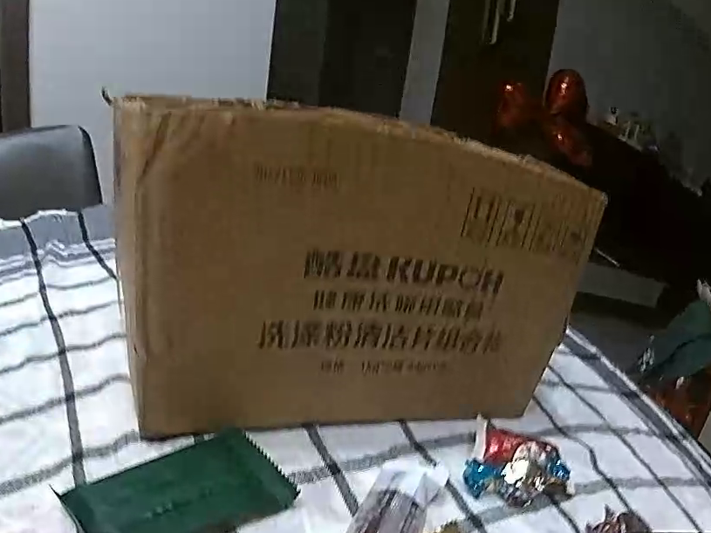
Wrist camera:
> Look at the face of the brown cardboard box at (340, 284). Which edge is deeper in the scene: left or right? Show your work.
Normal (right, down, forward): [0.39, 0.39, -0.84]
Result: Right
